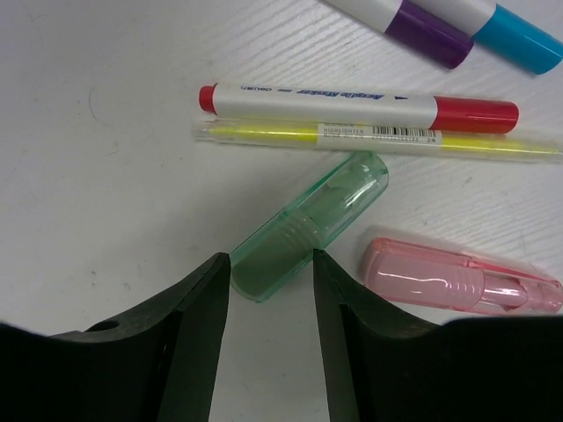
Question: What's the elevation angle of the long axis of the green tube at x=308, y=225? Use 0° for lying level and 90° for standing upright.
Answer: 7°

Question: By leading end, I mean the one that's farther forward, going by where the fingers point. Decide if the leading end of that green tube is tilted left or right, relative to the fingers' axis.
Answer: Right

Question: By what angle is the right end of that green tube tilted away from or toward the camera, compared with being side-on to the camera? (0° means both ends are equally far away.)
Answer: 7° toward

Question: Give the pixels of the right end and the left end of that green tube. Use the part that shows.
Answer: x=381, y=160 and x=235, y=289

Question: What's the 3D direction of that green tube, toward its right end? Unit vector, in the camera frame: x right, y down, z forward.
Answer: (0.73, -0.66, -0.14)

